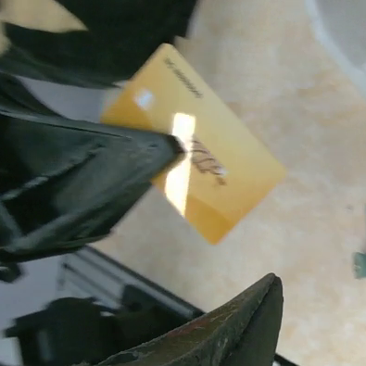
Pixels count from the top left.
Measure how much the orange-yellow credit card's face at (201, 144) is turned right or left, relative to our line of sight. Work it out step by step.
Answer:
Normal (right, down, forward): [-0.51, 0.00, -0.86]
Result: Left by 28°
